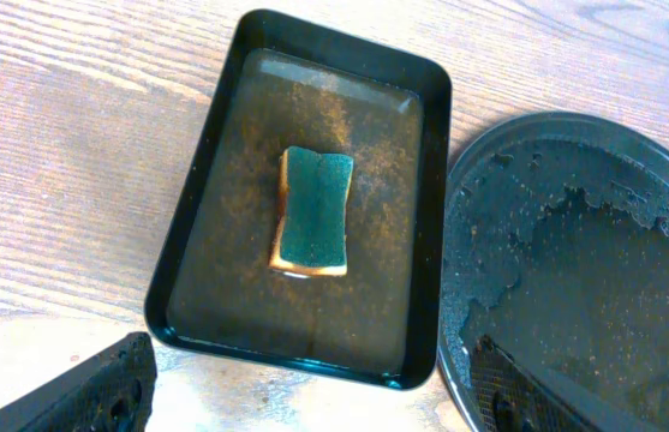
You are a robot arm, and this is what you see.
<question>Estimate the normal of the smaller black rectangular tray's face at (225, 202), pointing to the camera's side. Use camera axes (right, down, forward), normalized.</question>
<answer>(0.25, -0.33, -0.91)</answer>
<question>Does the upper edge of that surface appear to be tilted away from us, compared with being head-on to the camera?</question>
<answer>Yes</answer>
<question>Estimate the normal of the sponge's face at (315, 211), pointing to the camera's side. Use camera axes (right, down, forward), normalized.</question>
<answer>(0.23, -0.33, -0.91)</answer>
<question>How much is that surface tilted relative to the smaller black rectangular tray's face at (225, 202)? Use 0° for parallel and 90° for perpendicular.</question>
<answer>1°</answer>
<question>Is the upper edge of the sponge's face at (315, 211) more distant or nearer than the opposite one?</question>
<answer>More distant</answer>
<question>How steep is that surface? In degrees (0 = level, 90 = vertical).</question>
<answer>1°</answer>
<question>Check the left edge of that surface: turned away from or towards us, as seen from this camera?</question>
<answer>Towards us</answer>
